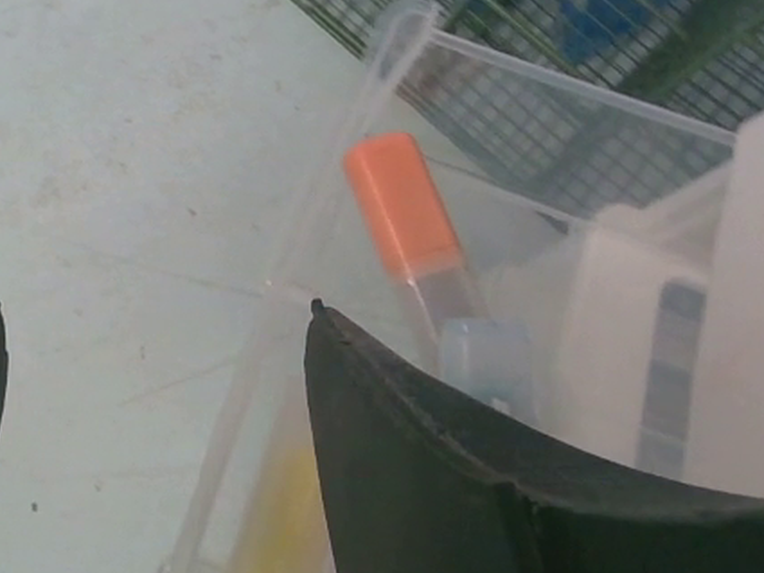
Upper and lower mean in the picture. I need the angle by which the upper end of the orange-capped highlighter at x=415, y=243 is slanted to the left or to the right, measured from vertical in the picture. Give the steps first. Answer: Ends: upper x=372, y=136; lower x=460, y=355
Result: Left by 22°
